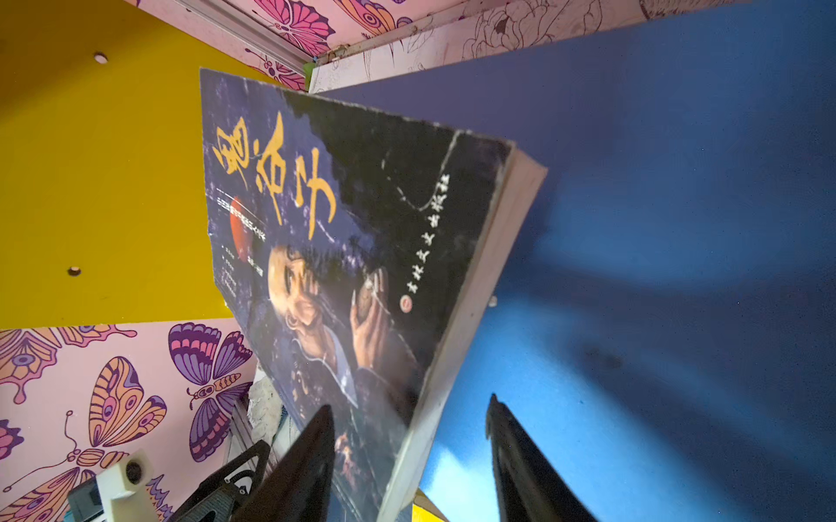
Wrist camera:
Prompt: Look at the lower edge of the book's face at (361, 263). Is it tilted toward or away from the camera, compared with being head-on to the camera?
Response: away from the camera

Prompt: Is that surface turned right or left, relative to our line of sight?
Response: left

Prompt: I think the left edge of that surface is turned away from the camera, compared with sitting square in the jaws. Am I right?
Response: yes

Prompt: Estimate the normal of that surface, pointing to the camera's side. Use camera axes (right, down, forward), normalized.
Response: x=-0.67, y=0.15, z=-0.72

